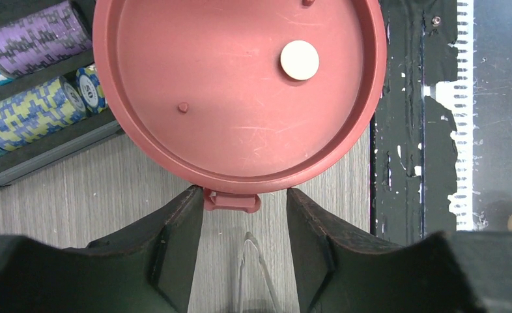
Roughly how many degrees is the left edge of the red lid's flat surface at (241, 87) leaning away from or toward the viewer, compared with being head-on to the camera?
7 degrees toward the viewer
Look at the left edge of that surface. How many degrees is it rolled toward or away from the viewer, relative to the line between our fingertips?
8 degrees toward the viewer
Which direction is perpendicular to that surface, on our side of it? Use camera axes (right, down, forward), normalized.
(0.16, 0.00, -0.99)
